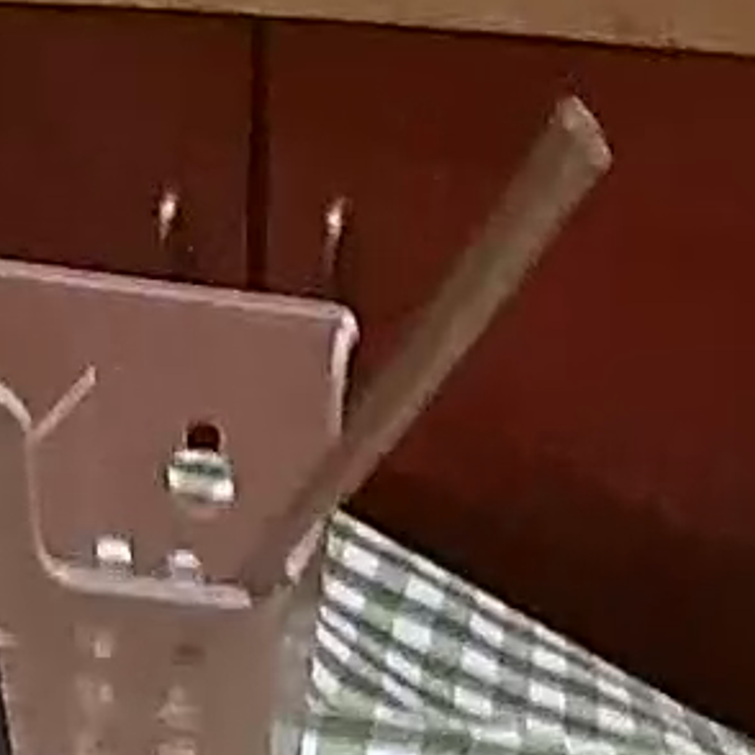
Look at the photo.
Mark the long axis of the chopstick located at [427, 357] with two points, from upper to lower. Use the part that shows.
[600, 117] and [243, 591]
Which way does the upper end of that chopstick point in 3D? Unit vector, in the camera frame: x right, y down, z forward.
x=0.45, y=-0.60, z=-0.66
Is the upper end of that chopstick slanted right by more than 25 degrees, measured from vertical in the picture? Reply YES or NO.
YES
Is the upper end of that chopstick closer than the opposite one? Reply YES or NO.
YES
